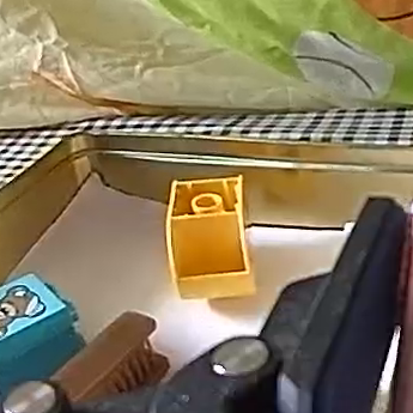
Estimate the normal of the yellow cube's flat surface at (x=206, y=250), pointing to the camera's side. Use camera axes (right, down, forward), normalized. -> [-0.12, -0.11, -0.99]
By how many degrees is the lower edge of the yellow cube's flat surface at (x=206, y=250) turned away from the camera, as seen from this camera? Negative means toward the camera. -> -3
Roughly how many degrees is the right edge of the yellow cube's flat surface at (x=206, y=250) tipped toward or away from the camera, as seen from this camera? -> Toward the camera by 7 degrees
